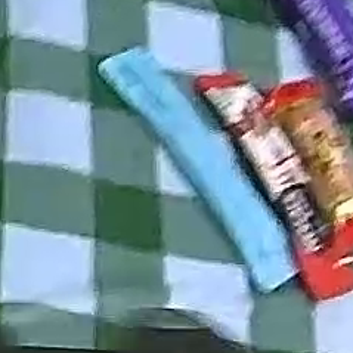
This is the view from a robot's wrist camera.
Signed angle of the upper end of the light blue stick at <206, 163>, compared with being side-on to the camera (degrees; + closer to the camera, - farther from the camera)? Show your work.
Ends: upper <119, 46>; lower <288, 284>
Axis, lower to upper (right, down, forward): x=-0.57, y=-0.75, z=0.33
Result: -19
